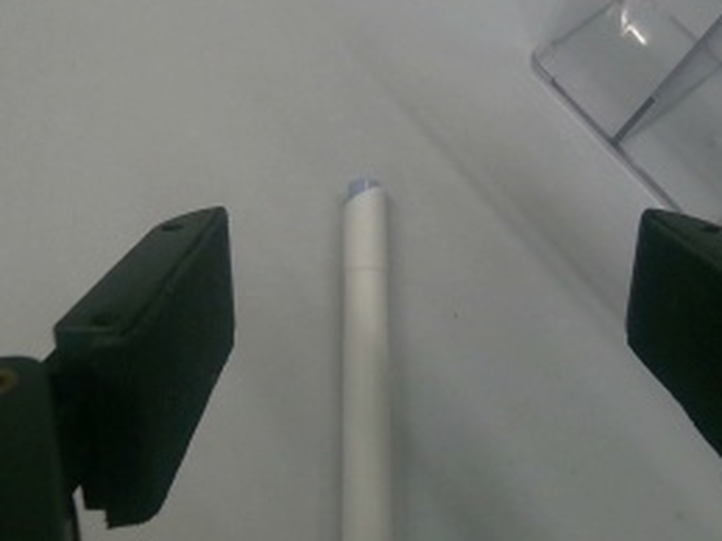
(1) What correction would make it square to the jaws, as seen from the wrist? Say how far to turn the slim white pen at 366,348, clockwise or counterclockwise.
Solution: 0°.
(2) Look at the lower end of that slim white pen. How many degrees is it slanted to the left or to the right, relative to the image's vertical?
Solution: 0°.
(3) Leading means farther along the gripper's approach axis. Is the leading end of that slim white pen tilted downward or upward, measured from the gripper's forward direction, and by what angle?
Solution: 52° up.
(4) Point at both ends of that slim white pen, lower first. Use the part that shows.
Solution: 366,539 and 365,179
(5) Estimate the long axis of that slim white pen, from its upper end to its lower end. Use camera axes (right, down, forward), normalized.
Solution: x=0.00, y=0.97, z=-0.24
